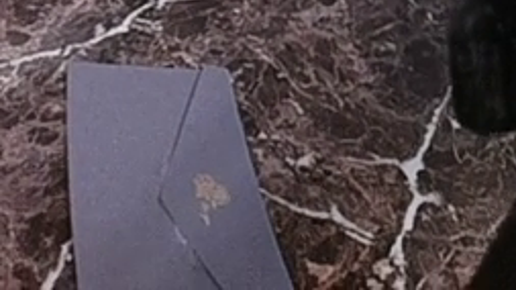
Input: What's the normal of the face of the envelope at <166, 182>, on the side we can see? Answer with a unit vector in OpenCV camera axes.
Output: x=0.08, y=-0.67, z=-0.74
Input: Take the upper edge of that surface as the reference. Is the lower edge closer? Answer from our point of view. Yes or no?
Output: Yes.
